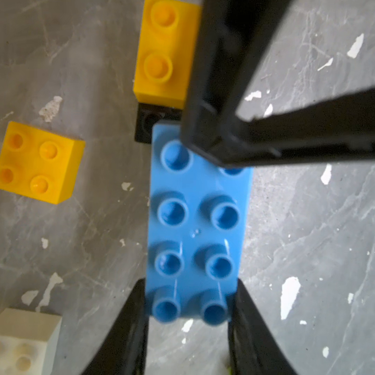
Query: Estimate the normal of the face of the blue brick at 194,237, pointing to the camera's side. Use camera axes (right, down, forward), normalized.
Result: x=0.04, y=0.27, z=-0.96
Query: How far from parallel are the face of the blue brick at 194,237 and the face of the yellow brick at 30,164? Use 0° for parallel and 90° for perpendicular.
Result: 7°
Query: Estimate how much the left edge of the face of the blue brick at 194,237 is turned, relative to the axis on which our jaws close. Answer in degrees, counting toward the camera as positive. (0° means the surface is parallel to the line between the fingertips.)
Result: 1
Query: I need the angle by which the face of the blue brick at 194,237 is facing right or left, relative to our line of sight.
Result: right by 4°
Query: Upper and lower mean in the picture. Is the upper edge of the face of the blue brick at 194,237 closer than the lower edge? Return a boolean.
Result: true
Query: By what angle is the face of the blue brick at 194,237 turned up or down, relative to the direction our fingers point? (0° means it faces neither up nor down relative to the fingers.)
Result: up by 17°
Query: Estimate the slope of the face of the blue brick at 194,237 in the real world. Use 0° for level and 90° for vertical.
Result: 9°
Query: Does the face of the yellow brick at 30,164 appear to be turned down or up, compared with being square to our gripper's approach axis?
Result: up
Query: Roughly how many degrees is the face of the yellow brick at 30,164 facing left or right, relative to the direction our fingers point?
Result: right by 6°
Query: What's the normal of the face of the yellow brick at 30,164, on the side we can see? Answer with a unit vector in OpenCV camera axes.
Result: x=0.11, y=0.17, z=-0.98
